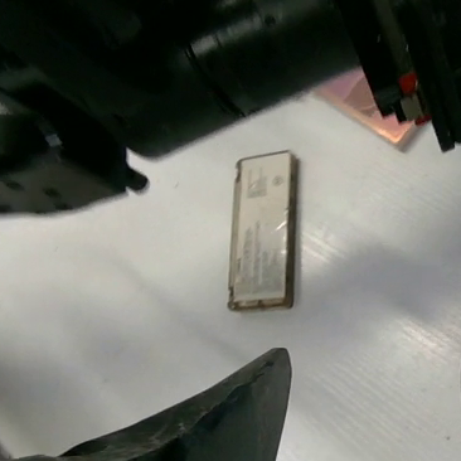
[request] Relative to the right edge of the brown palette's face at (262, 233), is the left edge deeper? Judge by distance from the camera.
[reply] yes
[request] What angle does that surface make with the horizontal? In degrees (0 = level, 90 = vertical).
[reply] 0°
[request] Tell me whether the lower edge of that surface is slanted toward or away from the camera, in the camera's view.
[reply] toward
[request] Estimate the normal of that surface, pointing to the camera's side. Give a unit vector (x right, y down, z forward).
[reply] [-0.57, -0.32, -0.76]
